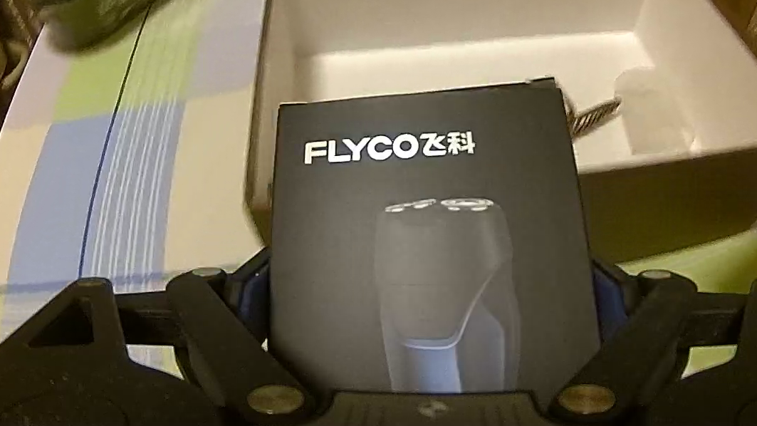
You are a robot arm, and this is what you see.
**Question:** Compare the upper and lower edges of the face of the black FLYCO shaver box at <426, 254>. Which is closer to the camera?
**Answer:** The lower edge

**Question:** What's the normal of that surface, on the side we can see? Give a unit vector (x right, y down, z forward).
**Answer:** x=-0.15, y=-0.33, z=-0.93

